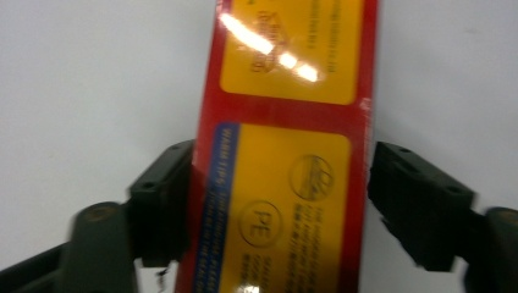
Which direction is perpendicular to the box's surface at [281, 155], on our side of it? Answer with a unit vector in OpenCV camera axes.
[-0.09, -0.08, -0.99]
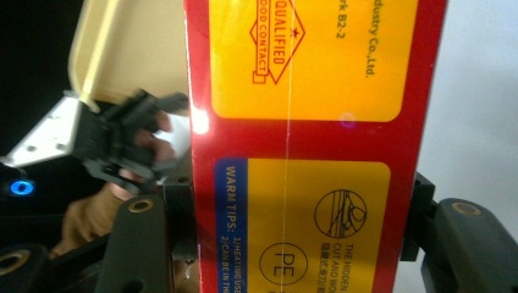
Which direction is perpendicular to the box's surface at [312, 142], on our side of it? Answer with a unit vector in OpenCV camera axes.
[-0.04, 0.27, -0.96]
